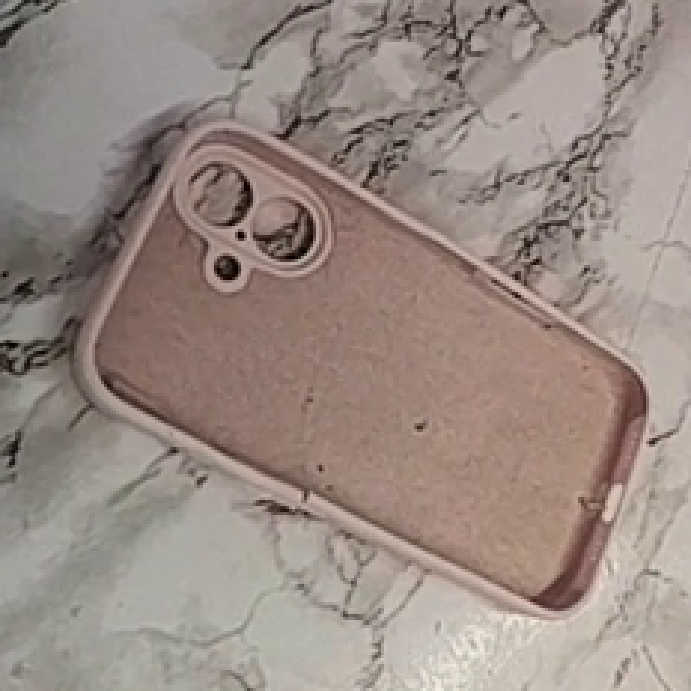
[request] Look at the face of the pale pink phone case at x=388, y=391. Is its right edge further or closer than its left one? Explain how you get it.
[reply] Normal (right, down, forward): [0.42, -0.10, -0.90]
Result: Further
